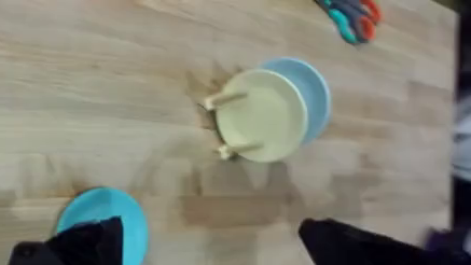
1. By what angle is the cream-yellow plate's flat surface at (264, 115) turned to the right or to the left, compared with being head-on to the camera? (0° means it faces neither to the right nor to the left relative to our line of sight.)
29 deg left.
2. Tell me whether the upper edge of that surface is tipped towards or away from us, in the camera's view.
Towards.
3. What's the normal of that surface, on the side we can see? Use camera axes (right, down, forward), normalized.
[-0.52, 0.28, -0.81]
